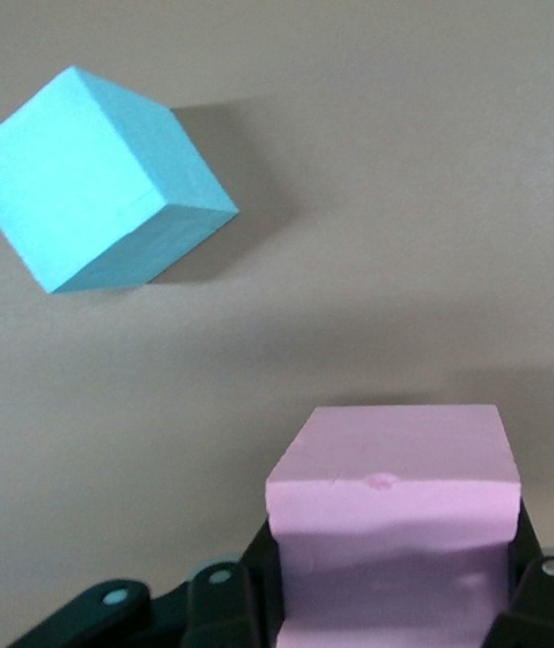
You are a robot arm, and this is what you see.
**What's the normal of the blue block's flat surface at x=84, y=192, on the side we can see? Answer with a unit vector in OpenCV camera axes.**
(-0.34, 0.18, -0.92)

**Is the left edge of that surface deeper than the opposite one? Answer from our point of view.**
yes

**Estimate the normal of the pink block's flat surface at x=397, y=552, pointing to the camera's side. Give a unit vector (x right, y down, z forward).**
(-0.29, 0.16, -0.94)

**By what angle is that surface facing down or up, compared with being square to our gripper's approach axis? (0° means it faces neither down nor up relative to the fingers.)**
3° down

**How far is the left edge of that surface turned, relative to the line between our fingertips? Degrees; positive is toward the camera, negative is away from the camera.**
-1

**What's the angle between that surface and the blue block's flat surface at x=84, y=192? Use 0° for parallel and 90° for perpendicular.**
3°

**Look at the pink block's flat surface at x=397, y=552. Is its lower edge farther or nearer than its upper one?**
farther

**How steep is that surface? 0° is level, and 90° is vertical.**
4°

